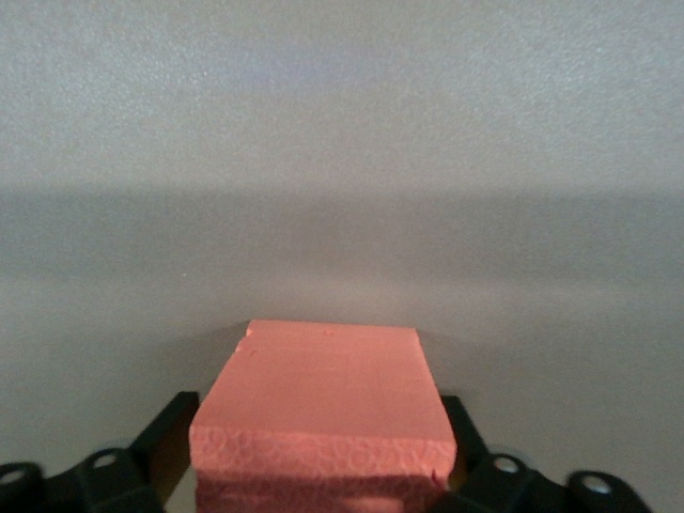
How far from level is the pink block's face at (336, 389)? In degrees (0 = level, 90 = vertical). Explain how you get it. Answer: Normal (right, down, forward): (0.05, -0.96, -0.26)
Up: (-0.03, 0.24, -0.97)
Result: 89 degrees
